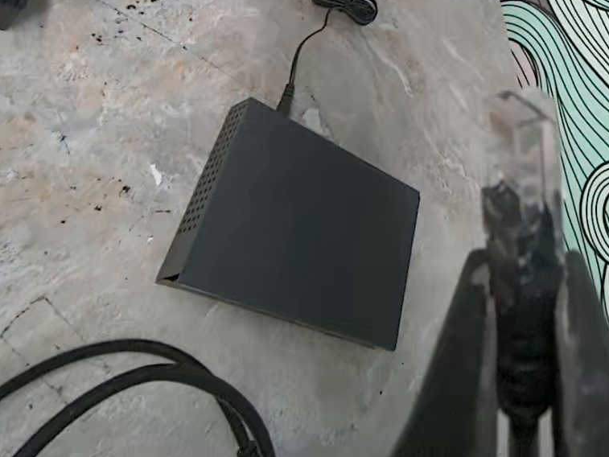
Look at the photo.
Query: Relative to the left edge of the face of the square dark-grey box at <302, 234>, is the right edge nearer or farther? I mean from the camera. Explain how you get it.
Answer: Normal (right, down, forward): (0.60, -0.13, -0.79)
Result: Farther.
